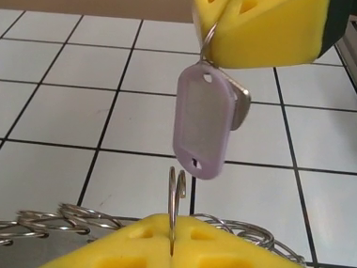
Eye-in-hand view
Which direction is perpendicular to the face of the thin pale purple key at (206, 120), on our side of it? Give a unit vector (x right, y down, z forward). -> [-0.53, 0.33, -0.78]
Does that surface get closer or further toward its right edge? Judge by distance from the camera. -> closer
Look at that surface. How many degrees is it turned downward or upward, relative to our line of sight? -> 20 deg down
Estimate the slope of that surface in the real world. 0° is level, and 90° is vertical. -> 74 deg
